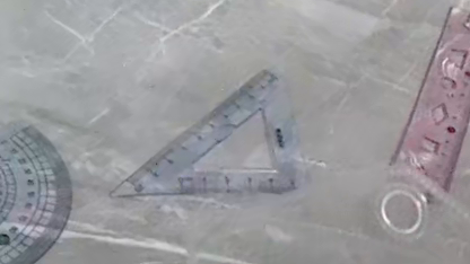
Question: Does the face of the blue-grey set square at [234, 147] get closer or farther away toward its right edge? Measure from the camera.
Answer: Farther away.

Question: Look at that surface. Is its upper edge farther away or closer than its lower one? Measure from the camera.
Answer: Farther away.

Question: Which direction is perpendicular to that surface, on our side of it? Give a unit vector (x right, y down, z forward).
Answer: [0.12, -0.72, -0.68]

